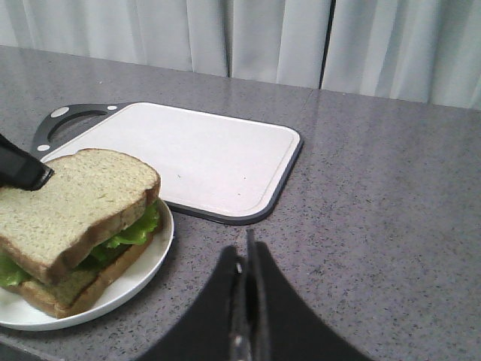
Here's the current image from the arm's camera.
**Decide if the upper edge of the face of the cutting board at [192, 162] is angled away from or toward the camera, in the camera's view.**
Away.

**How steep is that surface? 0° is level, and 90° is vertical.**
0°.

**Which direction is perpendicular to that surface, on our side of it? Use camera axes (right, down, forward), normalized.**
(0.02, -0.83, -0.56)

